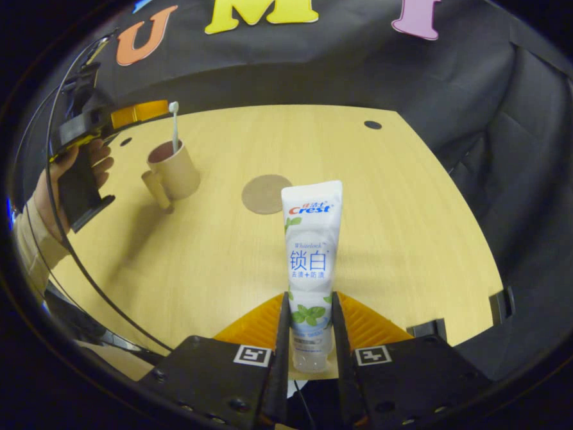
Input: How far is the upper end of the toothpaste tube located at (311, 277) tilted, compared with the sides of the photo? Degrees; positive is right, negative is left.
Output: 0
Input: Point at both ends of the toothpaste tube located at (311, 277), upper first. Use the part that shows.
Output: (312, 179) and (311, 372)
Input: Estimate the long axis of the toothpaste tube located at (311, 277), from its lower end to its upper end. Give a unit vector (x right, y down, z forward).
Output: (0.03, -1.00, 0.08)
